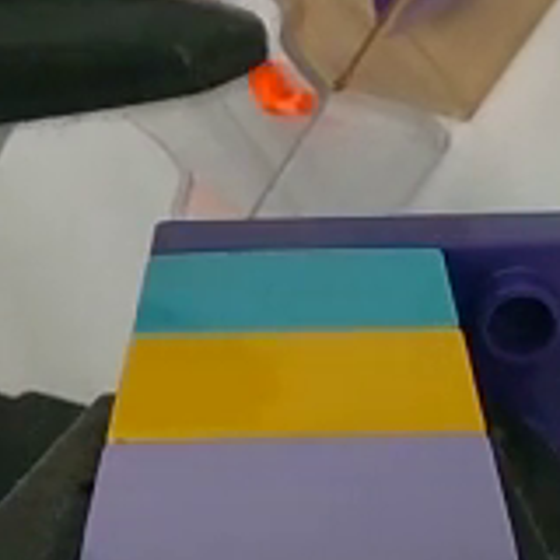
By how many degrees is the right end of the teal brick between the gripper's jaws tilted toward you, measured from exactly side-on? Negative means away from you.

8

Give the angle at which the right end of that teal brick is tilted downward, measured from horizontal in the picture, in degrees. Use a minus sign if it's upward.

-1

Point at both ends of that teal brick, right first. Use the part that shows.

(456,289) and (134,293)

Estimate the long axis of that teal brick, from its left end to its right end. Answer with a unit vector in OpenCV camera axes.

x=0.99, y=-0.01, z=-0.14

